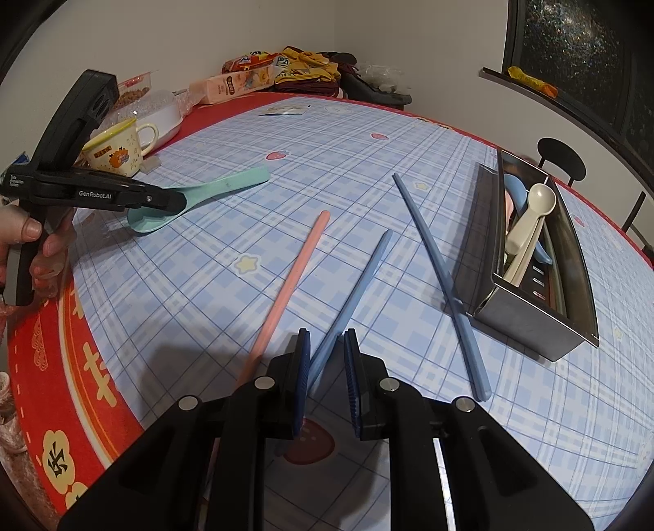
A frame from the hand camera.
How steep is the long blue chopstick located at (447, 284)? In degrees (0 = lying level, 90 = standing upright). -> 1 deg
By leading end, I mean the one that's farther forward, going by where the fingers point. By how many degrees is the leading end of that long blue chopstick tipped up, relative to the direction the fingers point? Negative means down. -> 35
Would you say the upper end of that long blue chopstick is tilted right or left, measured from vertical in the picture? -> left
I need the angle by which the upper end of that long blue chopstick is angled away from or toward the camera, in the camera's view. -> away from the camera by 39 deg
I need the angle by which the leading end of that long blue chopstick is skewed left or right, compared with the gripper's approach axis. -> left by 4 deg
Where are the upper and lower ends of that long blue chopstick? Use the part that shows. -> (393, 174) and (484, 401)
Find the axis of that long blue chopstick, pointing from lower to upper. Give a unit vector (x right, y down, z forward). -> (-0.06, -0.75, 0.66)
